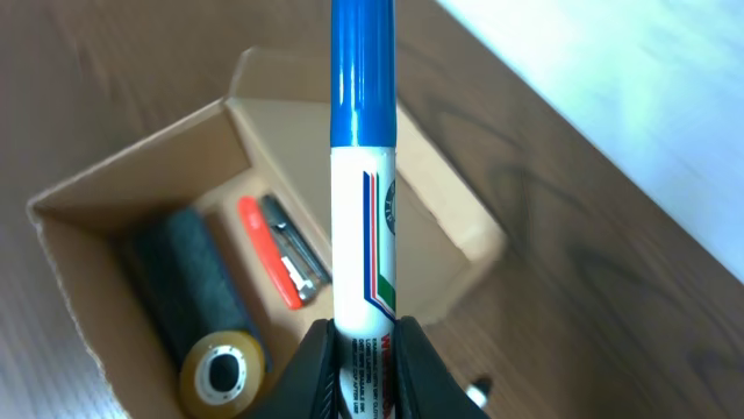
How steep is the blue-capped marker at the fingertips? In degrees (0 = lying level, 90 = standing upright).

20 deg

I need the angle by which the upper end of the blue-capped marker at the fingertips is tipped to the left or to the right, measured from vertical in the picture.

1 deg to the left

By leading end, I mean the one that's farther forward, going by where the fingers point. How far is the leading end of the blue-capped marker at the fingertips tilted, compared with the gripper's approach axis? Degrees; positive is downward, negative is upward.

-67

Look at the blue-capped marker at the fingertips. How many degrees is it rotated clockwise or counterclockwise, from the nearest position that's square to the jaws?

1 deg counterclockwise

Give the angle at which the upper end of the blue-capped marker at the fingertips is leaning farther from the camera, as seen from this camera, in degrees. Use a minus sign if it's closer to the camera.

-2

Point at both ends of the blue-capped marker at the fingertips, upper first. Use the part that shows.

(360, 0) and (367, 418)

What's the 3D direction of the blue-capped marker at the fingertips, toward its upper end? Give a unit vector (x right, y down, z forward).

(-0.02, -1.00, -0.03)

